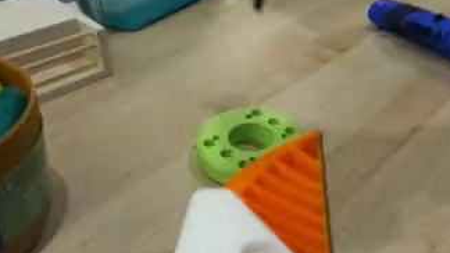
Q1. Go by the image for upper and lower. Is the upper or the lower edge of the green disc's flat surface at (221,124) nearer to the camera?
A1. lower

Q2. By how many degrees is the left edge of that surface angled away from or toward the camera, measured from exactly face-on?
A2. 3° away

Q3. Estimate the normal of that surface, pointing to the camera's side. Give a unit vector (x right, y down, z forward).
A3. [-0.03, -0.79, -0.61]

